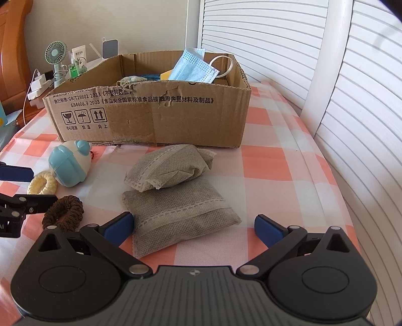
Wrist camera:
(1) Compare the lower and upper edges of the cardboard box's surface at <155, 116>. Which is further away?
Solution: Lower
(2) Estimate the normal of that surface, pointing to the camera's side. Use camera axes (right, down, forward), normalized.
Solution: (-0.05, 0.69, -0.72)
